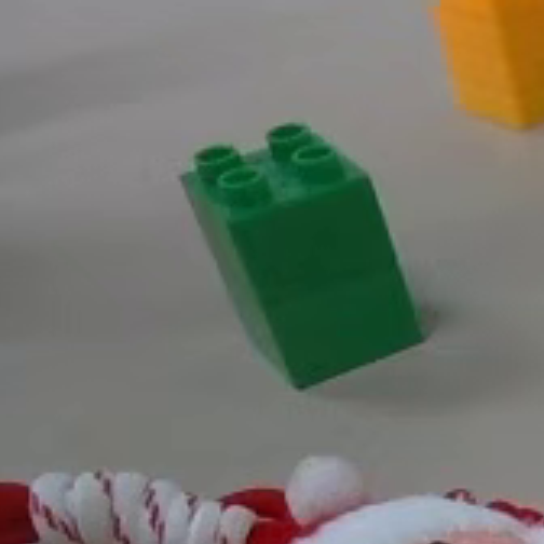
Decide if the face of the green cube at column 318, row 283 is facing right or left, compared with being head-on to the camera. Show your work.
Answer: Normal (right, down, forward): [0.23, 0.26, -0.94]
Result: Right.
